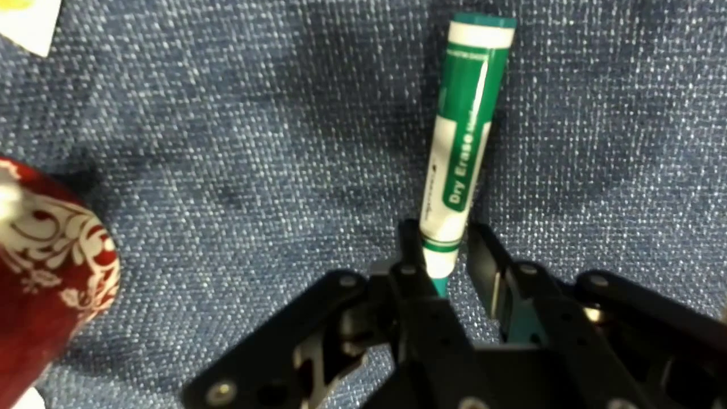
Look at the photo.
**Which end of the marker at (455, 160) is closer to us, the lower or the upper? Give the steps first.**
Ends: upper (482, 14); lower (431, 293)
Axis, lower to upper (right, down, forward): [0.04, -0.83, -0.55]
Result: The upper end.

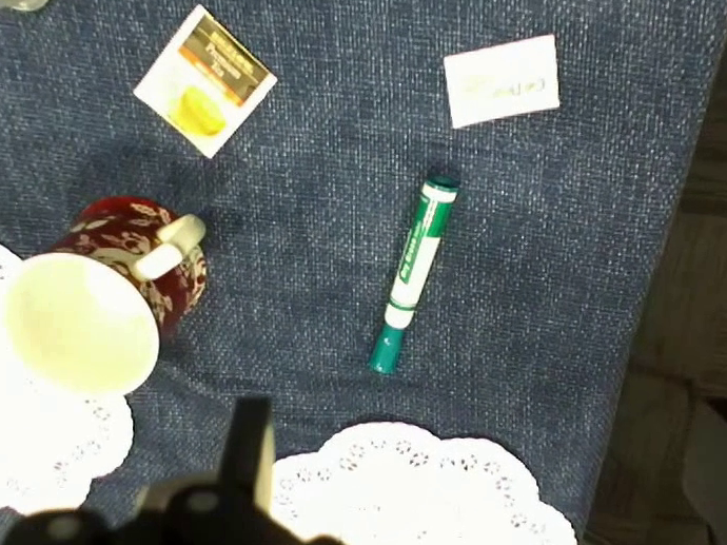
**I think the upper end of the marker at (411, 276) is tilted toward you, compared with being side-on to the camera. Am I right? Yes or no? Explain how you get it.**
Ends: upper (445, 177); lower (378, 372)
Axis, lower to upper (right, down, forward): [0.25, -0.84, -0.48]
Result: Yes.

